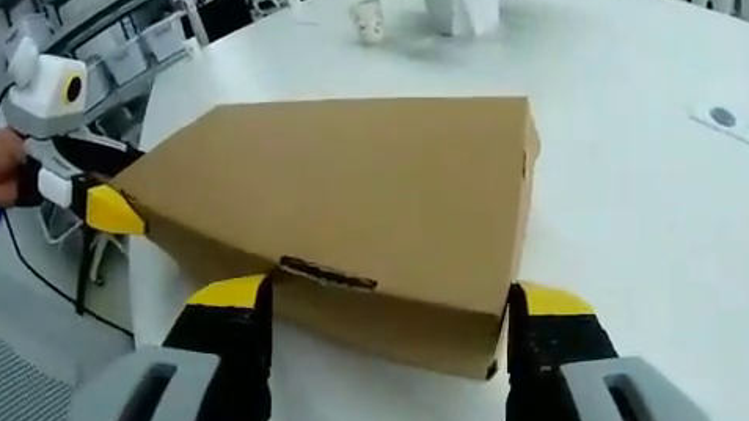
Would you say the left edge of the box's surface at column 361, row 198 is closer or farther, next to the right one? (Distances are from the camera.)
farther
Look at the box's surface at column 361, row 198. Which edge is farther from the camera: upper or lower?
upper
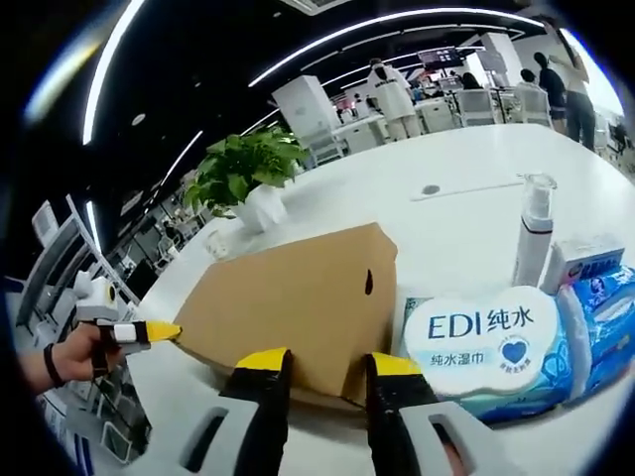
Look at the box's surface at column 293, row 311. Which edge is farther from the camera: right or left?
left
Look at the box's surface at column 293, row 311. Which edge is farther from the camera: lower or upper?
upper
